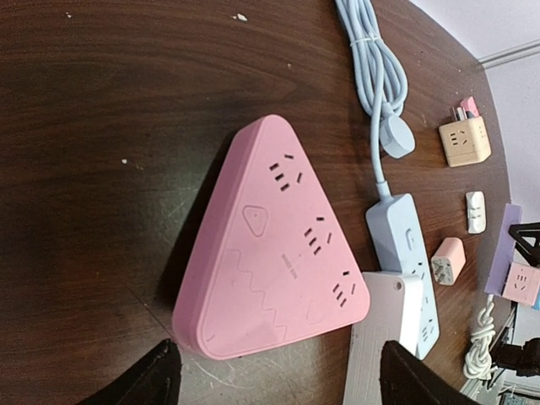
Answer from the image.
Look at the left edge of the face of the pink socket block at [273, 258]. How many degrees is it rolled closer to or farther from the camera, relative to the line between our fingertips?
closer by 41 degrees
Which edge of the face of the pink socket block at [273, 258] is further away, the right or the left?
right
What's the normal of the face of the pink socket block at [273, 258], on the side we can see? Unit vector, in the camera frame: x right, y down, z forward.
(0.63, -0.18, -0.76)
